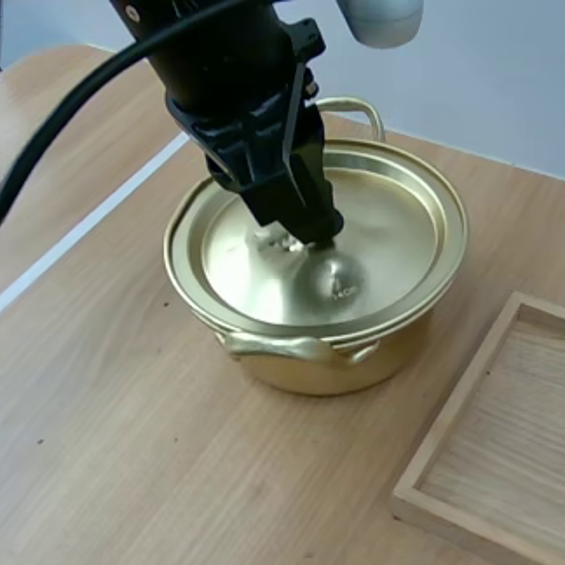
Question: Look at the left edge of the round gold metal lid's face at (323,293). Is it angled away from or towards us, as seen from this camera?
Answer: away

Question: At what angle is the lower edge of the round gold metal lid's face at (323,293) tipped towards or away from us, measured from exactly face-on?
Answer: towards by 45 degrees

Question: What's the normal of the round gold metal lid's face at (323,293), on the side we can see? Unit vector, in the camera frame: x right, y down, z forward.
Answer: x=-0.16, y=-0.71, z=-0.68

